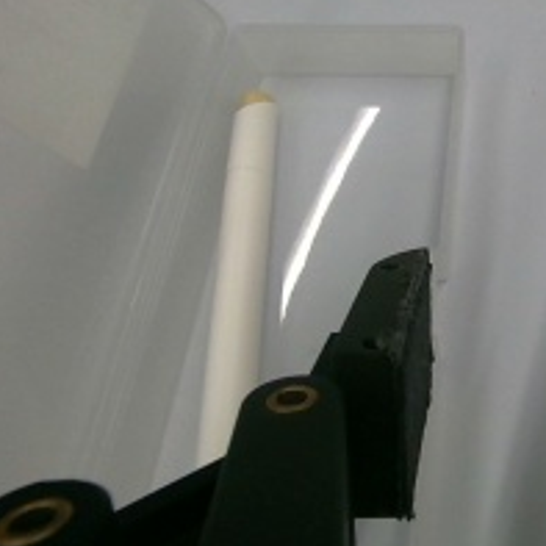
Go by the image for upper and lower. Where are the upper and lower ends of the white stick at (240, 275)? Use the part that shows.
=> (259, 92) and (222, 463)
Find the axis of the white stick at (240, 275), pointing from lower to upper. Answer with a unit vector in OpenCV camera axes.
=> x=0.07, y=-0.92, z=0.38
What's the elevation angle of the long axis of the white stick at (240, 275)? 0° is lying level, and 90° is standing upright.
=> 1°
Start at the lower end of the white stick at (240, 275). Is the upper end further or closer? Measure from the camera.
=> further
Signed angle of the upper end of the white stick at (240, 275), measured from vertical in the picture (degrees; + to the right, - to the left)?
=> 6
